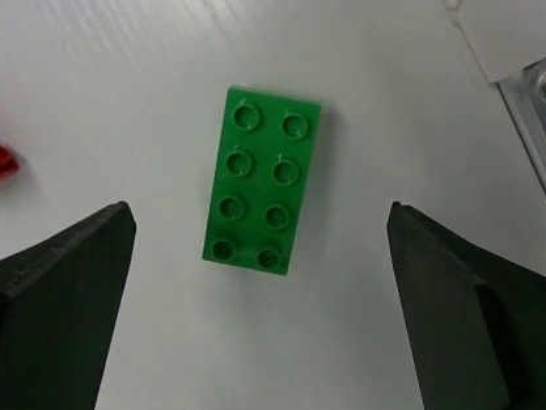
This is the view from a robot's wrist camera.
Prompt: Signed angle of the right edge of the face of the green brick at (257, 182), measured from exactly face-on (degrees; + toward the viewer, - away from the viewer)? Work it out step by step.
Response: Normal (right, down, forward): x=-0.07, y=0.33, z=-0.94
Result: 6

